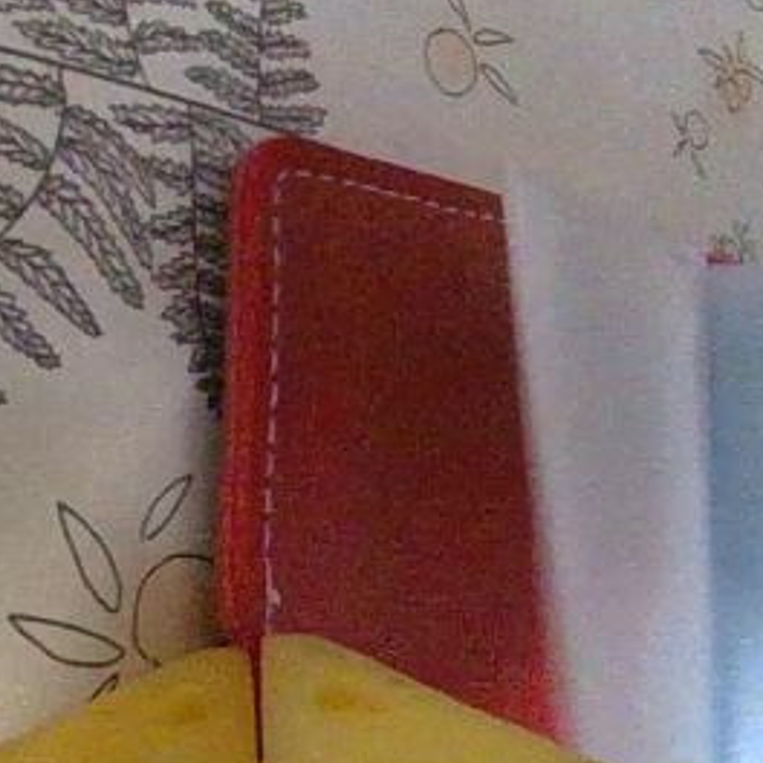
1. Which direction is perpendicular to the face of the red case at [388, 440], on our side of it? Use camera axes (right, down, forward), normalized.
(0.68, -0.05, -0.73)
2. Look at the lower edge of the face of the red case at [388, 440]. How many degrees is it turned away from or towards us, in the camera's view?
towards us by 1°
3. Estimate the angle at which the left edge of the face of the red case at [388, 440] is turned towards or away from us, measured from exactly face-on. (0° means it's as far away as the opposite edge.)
towards us by 44°
